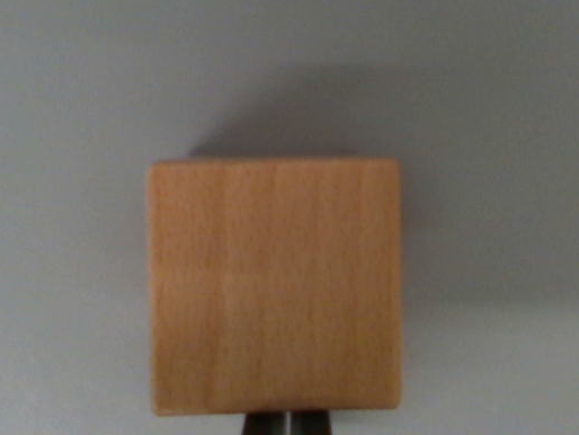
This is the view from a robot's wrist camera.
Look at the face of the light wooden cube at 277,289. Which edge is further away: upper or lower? Lower.
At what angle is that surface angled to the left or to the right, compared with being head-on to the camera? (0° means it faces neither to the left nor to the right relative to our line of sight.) Left by 1°.
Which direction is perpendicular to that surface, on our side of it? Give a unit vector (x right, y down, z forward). (0.00, 0.12, -0.99)
